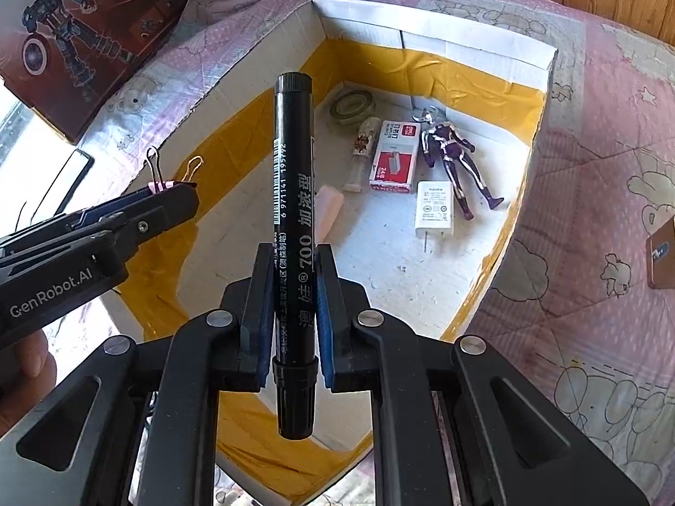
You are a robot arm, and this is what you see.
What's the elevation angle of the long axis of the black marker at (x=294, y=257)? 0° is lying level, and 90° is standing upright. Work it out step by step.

Ends: upper (x=293, y=72); lower (x=294, y=439)
Axis, lower to upper (right, down, forward): [-0.01, -1.00, -0.08]
Up: [-0.24, -0.32, -0.92]
Result: 23 deg

